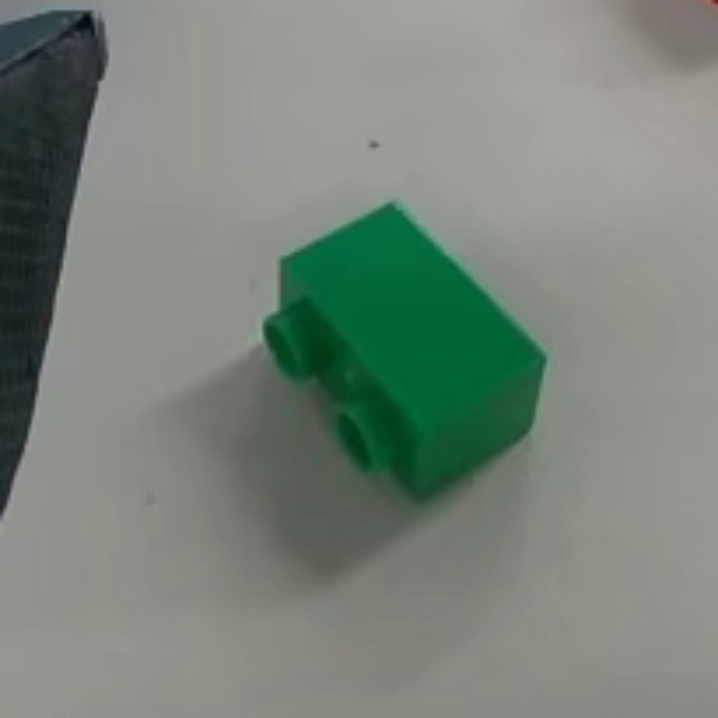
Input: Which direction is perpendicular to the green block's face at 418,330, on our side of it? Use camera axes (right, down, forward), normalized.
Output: (0.00, -0.57, -0.82)
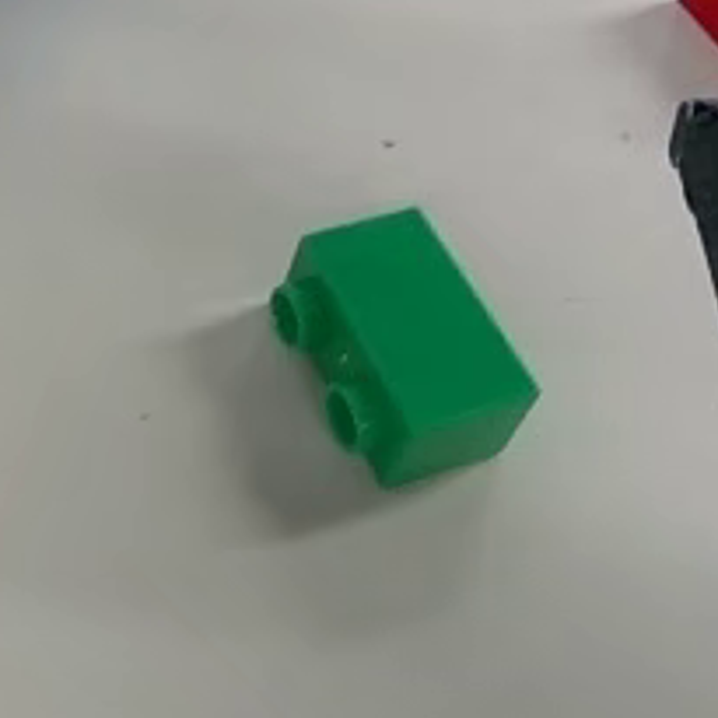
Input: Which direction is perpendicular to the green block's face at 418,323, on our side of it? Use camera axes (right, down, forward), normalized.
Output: (0.22, -0.51, -0.83)
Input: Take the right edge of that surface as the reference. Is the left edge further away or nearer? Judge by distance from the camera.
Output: Nearer
